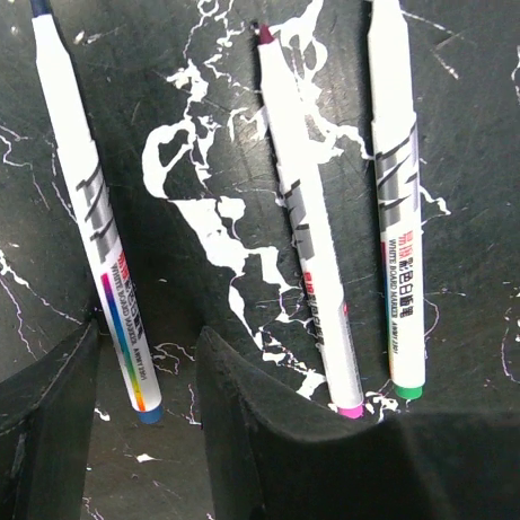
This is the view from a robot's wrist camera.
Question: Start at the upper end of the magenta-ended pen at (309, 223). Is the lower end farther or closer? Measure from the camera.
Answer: farther

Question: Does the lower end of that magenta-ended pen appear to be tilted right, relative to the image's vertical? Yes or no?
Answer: yes

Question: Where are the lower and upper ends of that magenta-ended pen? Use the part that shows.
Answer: (353, 418) and (263, 25)

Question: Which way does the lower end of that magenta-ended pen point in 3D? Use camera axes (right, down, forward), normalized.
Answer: x=0.25, y=0.84, z=0.48

